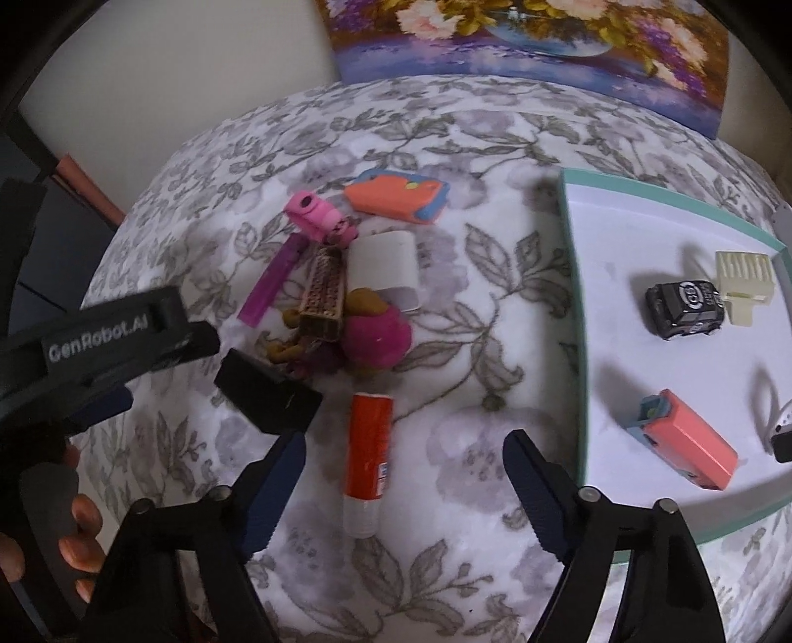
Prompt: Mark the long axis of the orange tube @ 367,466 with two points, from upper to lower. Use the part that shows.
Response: 377,394 and 357,538

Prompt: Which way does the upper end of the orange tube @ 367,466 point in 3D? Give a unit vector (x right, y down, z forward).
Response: x=0.15, y=-0.97, z=0.21

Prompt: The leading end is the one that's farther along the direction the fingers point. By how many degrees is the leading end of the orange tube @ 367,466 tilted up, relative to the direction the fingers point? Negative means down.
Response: 68

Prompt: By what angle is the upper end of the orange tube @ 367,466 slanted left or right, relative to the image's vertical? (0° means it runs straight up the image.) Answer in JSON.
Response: {"direction": "right", "degrees": 8}

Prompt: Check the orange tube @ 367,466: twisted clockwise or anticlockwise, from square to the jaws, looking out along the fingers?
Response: Clockwise.

